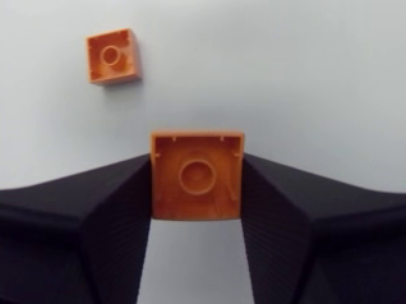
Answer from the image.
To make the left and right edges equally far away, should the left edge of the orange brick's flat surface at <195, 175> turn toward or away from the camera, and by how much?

turn it away from the camera by 1°

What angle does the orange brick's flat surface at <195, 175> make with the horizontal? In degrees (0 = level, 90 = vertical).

5°

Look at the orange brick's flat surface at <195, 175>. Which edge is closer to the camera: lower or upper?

the upper edge

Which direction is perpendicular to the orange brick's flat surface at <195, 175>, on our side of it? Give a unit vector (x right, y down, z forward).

[0.05, 0.15, -0.99]

